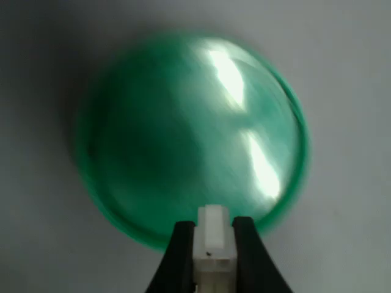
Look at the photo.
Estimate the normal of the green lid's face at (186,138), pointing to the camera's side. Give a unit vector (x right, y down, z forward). x=0.05, y=0.36, z=-0.93
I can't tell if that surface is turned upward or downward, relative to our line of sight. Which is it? down
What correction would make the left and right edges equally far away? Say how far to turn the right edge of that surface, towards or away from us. turn it towards us by 1 degree
